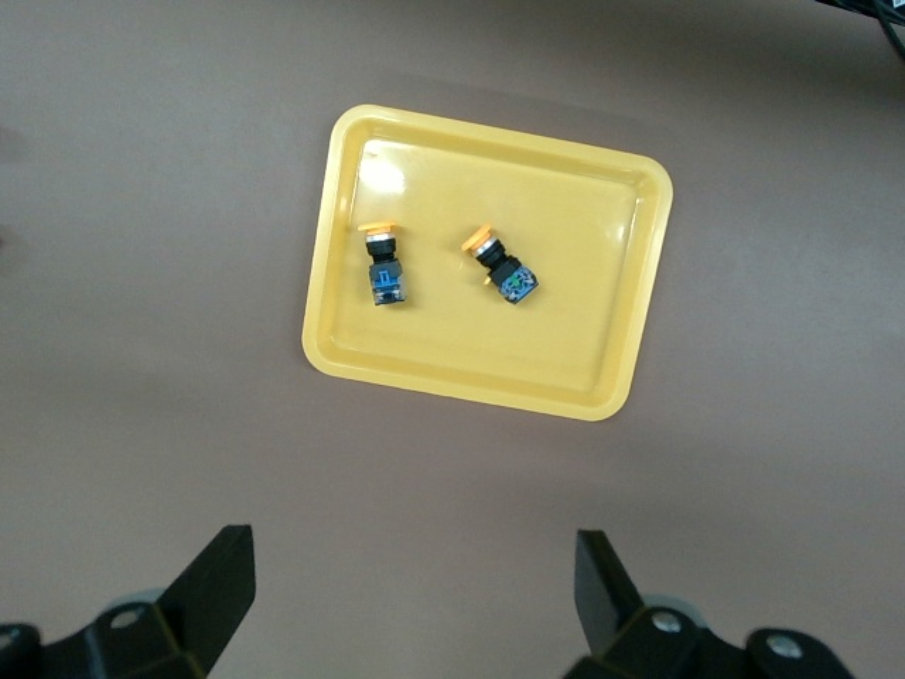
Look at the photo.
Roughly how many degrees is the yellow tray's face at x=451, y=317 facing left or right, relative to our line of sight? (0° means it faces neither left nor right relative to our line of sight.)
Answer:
0°
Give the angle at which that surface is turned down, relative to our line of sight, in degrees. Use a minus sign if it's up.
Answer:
6
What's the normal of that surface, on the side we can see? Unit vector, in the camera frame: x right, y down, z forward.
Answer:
(0.00, 0.14, -0.99)
